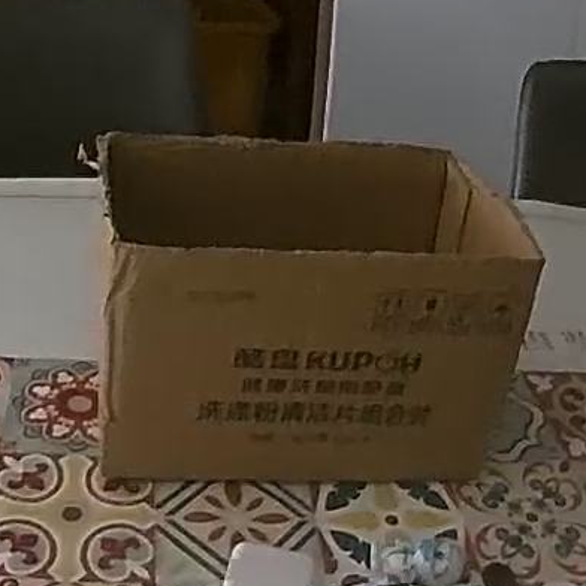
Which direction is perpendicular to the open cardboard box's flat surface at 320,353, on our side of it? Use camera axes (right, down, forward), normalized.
(0.15, 0.50, -0.85)
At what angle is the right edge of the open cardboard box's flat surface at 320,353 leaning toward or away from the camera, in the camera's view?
away from the camera by 12 degrees
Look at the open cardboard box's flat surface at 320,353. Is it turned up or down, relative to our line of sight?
down
